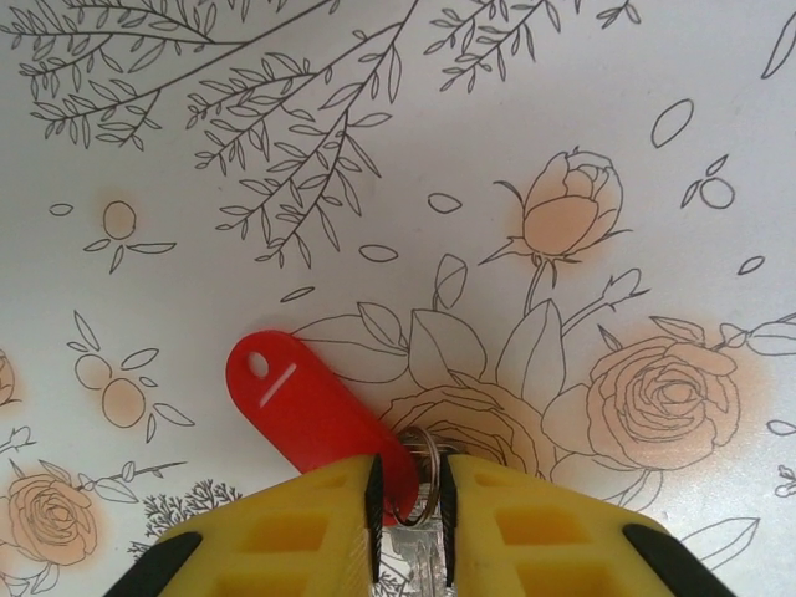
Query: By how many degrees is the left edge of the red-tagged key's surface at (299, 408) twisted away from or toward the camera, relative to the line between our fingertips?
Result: away by 12 deg
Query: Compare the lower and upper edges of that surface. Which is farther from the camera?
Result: lower
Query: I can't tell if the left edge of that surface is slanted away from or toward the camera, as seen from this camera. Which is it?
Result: away
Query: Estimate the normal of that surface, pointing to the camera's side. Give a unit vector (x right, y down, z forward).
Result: (-0.23, 0.17, -0.96)
